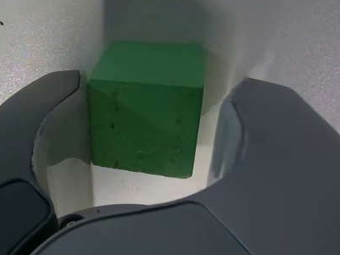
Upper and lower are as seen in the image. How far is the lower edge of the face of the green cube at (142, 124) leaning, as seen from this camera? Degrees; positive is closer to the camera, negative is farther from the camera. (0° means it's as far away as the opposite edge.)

-27

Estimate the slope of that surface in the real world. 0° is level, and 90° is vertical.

7 deg.

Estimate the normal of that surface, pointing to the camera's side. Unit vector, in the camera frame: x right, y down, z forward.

[-0.05, 0.46, -0.89]

